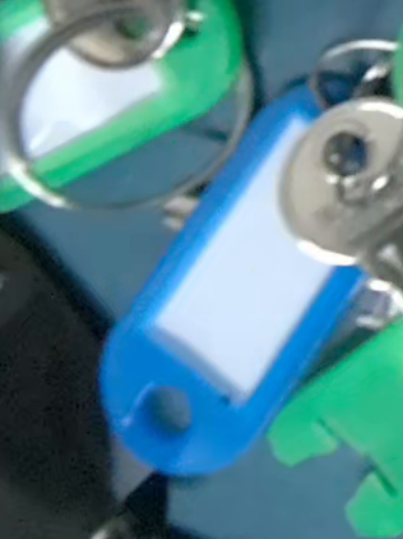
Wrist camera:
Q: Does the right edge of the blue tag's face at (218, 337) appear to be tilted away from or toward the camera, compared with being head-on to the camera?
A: Toward.
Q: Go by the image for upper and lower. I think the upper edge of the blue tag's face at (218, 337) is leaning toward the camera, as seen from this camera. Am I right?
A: Yes.
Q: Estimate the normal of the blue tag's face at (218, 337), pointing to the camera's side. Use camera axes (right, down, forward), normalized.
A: [-0.50, 0.39, -0.77]
